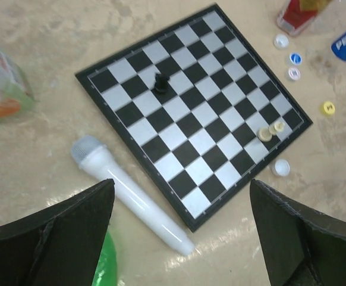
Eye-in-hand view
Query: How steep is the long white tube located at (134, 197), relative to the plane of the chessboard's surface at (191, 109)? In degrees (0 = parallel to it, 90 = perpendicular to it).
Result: 5 deg
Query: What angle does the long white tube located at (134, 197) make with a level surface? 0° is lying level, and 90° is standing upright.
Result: 5 deg
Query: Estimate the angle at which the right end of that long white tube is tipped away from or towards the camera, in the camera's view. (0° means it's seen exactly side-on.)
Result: 4 deg away from the camera
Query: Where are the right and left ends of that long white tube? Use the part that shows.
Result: (191, 253) and (77, 140)
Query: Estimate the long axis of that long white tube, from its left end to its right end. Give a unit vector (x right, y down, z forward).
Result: (0.69, 0.72, 0.01)
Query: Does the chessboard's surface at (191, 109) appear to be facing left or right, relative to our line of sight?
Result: Right
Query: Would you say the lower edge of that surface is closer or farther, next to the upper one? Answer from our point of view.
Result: Closer
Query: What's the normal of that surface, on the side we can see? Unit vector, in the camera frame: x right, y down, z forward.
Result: (0.14, -0.24, -0.96)
